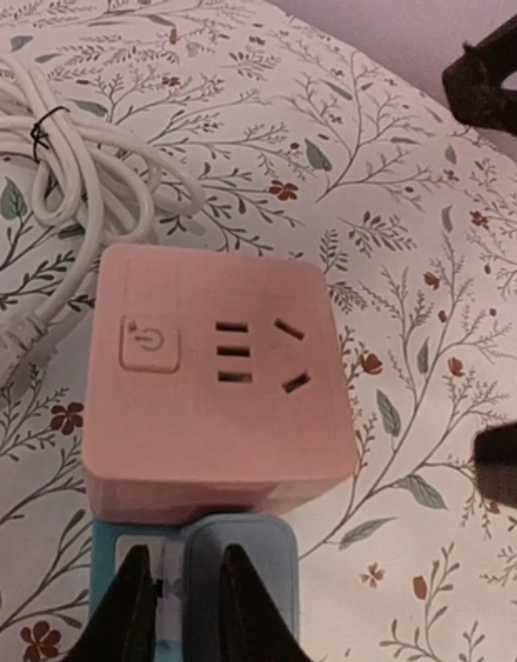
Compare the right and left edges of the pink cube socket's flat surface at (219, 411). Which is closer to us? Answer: left
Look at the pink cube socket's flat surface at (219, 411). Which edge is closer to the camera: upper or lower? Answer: lower
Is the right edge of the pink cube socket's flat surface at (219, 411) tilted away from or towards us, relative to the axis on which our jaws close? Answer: away
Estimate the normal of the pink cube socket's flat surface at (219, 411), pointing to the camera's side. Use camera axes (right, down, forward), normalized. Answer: (0.28, -0.49, -0.83)
